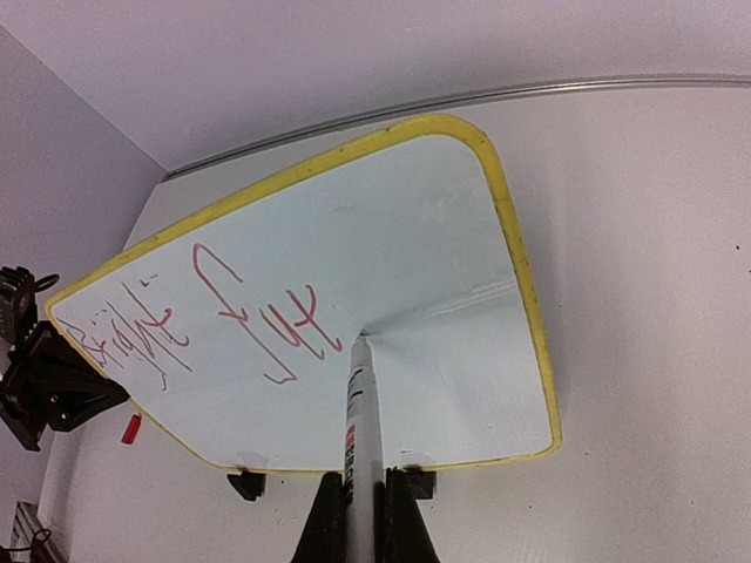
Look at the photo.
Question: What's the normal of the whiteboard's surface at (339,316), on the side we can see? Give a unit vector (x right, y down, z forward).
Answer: [-0.15, 0.63, -0.76]

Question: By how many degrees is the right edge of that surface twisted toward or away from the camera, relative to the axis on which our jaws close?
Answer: 10° toward the camera.

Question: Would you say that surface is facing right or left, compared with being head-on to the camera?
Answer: Left.

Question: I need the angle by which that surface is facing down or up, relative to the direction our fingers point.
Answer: 13° down.

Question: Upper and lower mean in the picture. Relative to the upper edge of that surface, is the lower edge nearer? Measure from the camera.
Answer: Nope.

